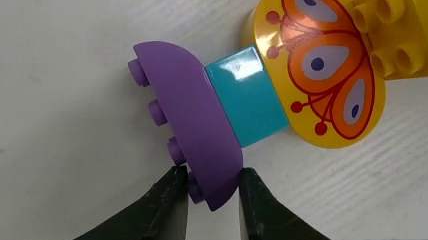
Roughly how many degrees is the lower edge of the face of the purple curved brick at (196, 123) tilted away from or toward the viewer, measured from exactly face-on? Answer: 1° away.
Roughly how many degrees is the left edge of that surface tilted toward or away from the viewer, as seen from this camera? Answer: 2° toward.
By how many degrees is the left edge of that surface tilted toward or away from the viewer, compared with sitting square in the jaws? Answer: 6° toward.
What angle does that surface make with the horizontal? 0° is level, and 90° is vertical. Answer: 9°.
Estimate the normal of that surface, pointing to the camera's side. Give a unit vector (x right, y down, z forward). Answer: x=0.08, y=0.01, z=-1.00
